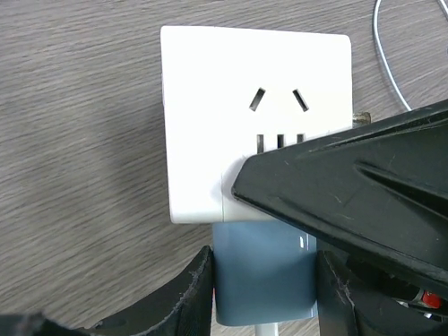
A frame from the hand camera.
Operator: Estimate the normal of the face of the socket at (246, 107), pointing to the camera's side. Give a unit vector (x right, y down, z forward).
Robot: x=0.04, y=-0.01, z=-1.00
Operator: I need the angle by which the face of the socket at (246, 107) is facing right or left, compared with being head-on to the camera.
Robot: 6° right
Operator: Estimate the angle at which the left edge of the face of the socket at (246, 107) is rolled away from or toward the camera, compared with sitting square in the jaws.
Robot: 10° toward the camera
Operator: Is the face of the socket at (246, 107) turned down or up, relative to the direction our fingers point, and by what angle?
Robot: 43° up
